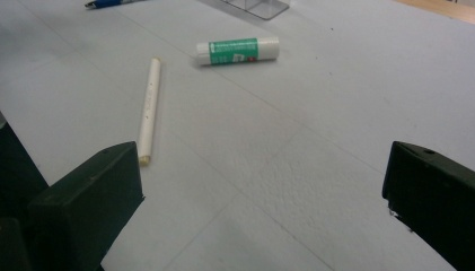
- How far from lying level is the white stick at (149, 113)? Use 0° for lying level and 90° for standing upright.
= 0 degrees
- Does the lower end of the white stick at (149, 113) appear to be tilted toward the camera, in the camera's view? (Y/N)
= Y
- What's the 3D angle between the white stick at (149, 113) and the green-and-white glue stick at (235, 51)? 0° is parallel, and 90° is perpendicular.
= 89 degrees
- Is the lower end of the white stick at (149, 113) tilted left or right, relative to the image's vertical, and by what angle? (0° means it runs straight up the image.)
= 8 degrees left
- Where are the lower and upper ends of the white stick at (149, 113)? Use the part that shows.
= (142, 166) and (156, 58)
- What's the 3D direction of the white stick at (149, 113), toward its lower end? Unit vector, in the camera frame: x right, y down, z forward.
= (0.12, 0.80, -0.59)
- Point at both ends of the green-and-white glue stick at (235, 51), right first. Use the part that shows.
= (279, 48) and (192, 55)
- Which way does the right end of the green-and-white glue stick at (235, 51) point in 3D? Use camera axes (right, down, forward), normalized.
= (1.00, -0.09, 0.03)
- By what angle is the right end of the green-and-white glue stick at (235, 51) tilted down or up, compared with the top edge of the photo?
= 5 degrees up
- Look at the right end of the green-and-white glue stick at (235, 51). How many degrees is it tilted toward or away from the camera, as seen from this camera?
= 3 degrees away
